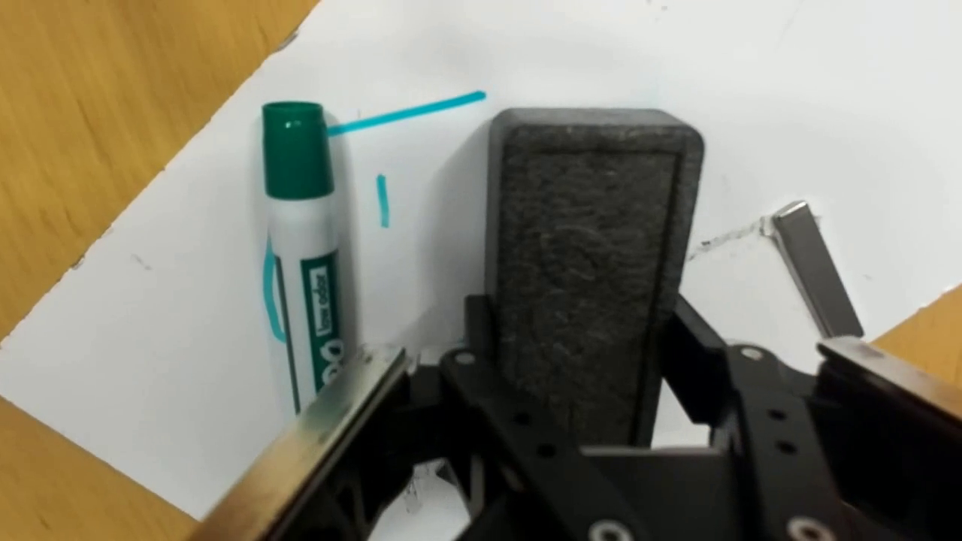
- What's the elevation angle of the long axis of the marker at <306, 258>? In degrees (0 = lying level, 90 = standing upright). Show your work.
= Ends: lower <317, 410>; upper <294, 101>
Axis, upper to lower (right, down, forward): x=-0.05, y=0.93, z=0.38
Up: x=0.04, y=0.38, z=-0.92
Result: 0 degrees
